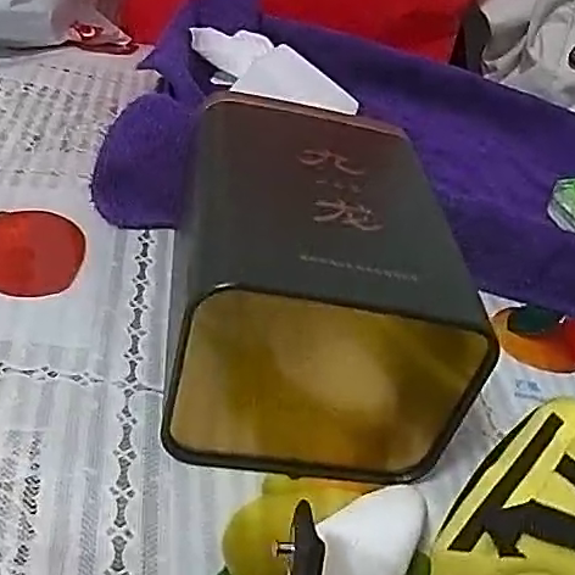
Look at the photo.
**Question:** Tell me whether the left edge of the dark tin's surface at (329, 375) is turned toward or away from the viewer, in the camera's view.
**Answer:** toward the viewer

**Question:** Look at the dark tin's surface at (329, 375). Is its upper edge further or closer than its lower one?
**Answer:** closer

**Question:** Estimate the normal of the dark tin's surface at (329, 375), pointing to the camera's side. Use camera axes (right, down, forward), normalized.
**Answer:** (0.07, 0.59, -0.80)

